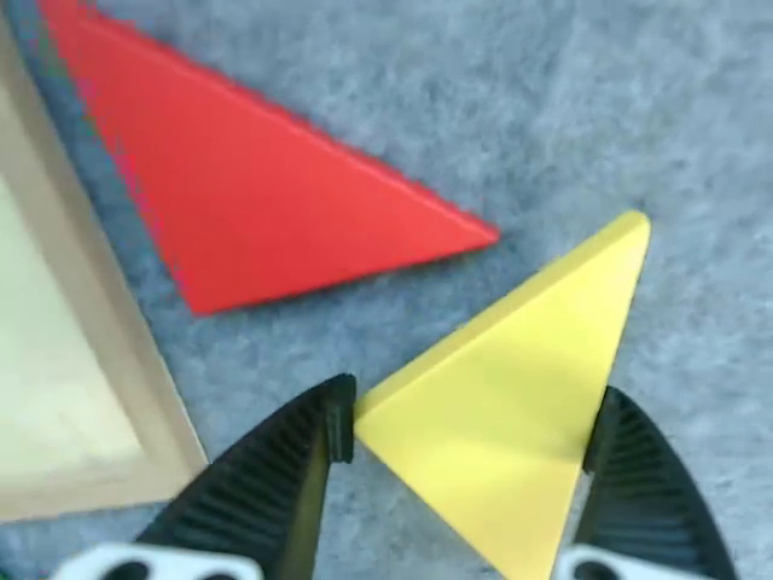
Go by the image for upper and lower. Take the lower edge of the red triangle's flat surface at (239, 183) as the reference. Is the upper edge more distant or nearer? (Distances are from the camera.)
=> Nearer.
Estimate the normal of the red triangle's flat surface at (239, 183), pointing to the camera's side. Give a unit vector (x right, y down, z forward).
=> (-0.06, 0.40, -0.92)
